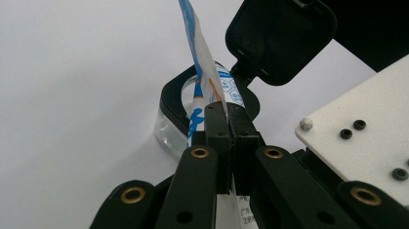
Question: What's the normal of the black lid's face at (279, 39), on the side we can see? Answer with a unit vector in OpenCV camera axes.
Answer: (-0.55, 0.45, -0.71)

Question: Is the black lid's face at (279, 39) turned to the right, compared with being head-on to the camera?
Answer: nope

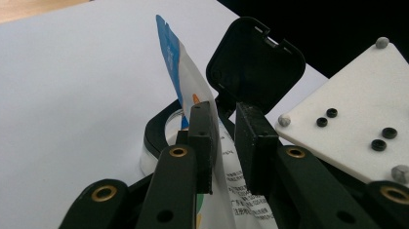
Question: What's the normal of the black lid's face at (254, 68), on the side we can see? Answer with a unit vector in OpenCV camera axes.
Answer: (-0.48, 0.40, -0.78)

